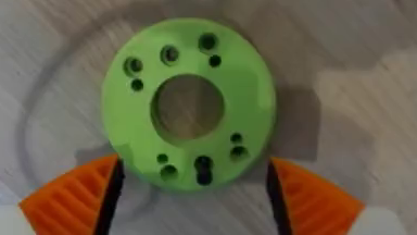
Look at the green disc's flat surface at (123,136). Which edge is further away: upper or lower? Lower.
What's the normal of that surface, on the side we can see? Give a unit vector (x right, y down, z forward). (0.00, 0.21, -0.98)
